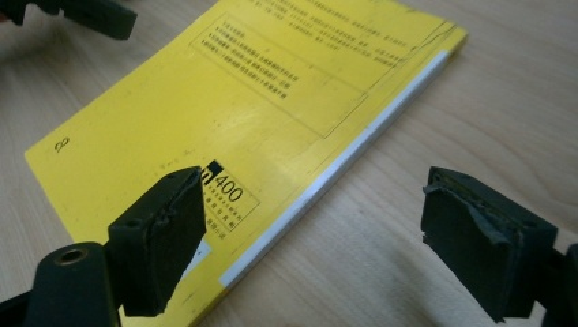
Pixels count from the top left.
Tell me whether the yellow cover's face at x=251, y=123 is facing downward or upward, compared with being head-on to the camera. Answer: Upward
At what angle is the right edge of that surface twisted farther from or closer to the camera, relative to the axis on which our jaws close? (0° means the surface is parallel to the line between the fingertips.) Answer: Closer to the camera by 10°
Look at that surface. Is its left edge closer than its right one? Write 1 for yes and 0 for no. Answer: 0
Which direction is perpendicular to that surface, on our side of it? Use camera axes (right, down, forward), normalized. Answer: [-0.17, -0.46, -0.87]
